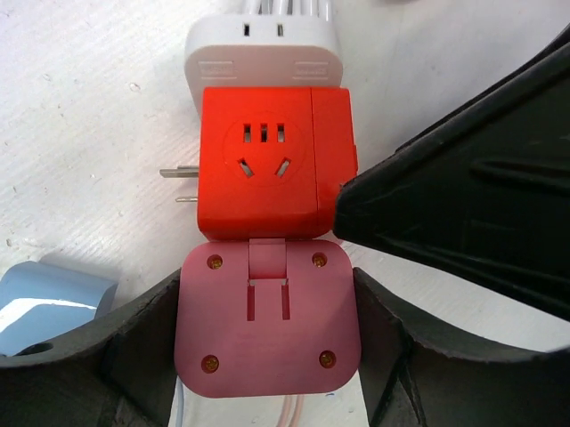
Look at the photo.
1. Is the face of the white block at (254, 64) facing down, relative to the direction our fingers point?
Yes
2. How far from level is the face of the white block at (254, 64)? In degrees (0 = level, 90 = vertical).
69°
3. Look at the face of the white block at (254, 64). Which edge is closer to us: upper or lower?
The upper edge
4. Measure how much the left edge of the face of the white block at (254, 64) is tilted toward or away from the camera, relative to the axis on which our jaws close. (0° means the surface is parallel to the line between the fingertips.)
3° toward the camera
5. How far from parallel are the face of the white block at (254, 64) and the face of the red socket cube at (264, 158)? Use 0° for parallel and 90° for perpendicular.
87°
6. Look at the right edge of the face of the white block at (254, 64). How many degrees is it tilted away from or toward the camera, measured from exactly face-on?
0°
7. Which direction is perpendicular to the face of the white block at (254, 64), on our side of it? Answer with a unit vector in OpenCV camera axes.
(0.04, 0.94, -0.33)
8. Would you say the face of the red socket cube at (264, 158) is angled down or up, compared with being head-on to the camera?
Up
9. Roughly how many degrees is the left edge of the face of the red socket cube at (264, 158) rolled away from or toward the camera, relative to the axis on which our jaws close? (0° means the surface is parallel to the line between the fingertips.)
2° toward the camera
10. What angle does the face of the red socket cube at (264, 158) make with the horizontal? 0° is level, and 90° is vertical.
19°
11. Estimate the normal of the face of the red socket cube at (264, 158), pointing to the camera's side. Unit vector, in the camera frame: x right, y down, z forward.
(0.04, -0.28, -0.96)
